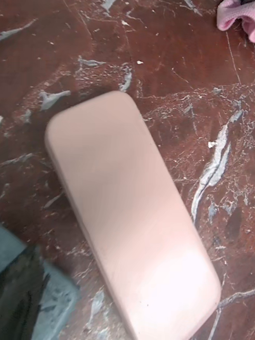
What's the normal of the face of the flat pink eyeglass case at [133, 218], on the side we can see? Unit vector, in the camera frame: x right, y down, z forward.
(0.29, -0.10, -0.95)
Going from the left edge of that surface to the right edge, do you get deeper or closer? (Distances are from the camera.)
deeper
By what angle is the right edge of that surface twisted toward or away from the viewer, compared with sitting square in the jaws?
23° away from the viewer
